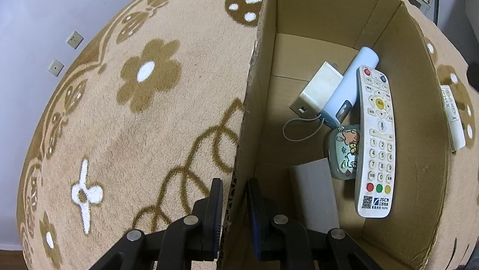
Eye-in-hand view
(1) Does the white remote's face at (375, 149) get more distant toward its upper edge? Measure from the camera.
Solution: yes
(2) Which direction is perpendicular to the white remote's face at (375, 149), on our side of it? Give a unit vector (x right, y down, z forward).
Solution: x=-0.07, y=-0.26, z=-0.96
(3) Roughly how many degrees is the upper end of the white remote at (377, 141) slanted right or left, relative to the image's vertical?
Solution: right by 1°
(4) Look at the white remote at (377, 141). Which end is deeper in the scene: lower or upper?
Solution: the upper end
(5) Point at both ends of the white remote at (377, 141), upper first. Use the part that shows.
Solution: (370, 65) and (368, 217)
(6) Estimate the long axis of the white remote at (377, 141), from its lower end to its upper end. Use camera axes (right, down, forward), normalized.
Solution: x=0.21, y=-0.95, z=0.24
